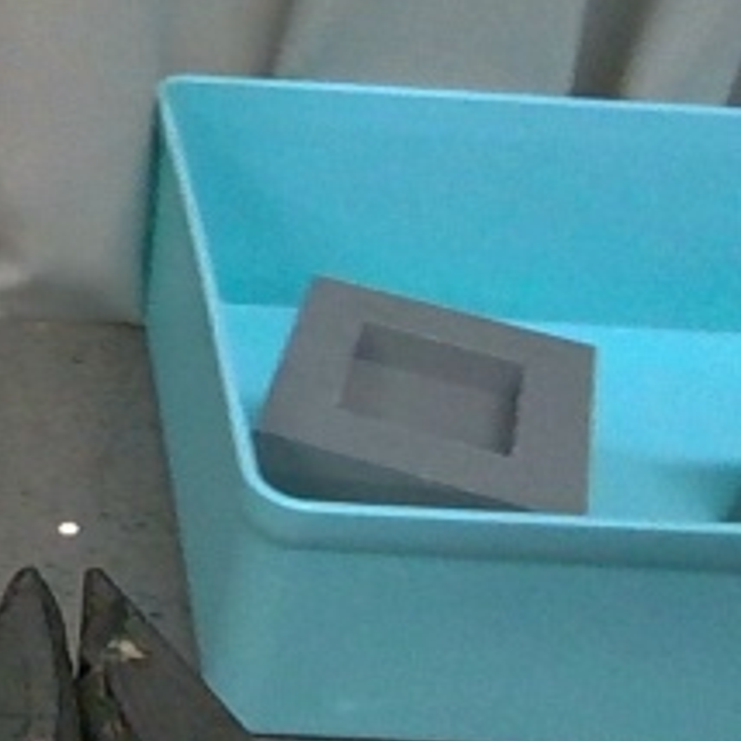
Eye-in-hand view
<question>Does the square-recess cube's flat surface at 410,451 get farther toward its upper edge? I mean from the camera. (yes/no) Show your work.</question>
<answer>Normal (right, down, forward): [0.25, -0.79, -0.56]
Result: yes</answer>
